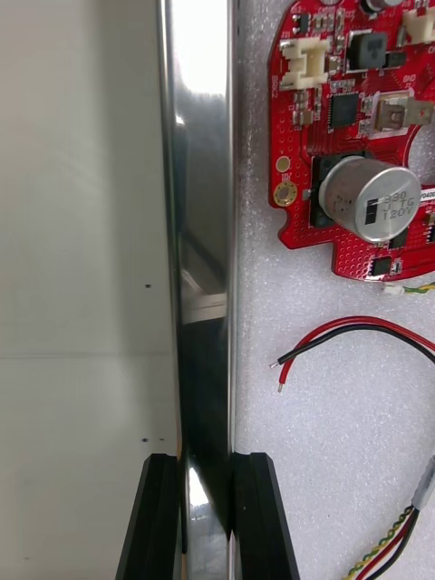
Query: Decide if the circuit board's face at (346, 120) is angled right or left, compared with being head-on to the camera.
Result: Right.
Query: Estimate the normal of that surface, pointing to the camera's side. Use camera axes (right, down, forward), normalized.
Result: (0.17, 0.34, -0.92)
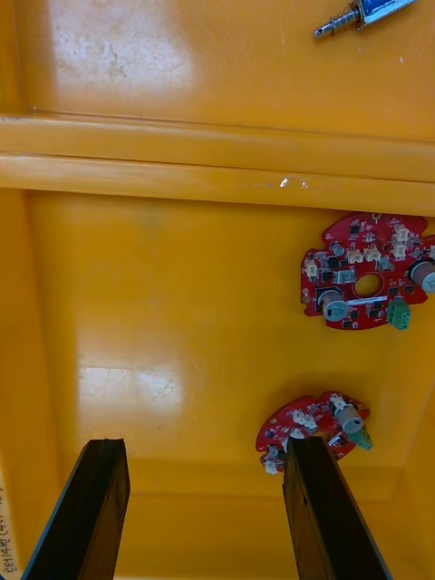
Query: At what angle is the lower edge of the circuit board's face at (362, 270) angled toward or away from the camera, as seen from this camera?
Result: 30 deg away.
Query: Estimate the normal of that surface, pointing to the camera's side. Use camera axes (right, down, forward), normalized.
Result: (0.06, 0.51, -0.86)
